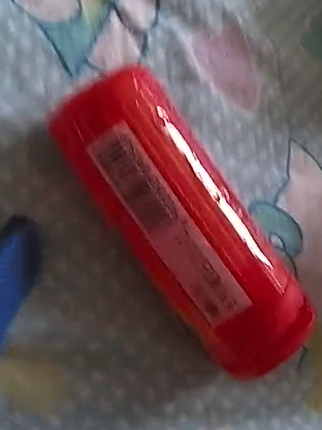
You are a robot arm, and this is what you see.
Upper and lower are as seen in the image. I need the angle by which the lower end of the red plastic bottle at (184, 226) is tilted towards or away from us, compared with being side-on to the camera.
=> away by 9°
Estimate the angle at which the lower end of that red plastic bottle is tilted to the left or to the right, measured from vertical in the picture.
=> right by 37°
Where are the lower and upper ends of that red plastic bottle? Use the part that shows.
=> (288, 358) and (86, 87)
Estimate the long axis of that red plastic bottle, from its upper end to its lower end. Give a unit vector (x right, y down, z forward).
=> [0.58, 0.81, 0.08]
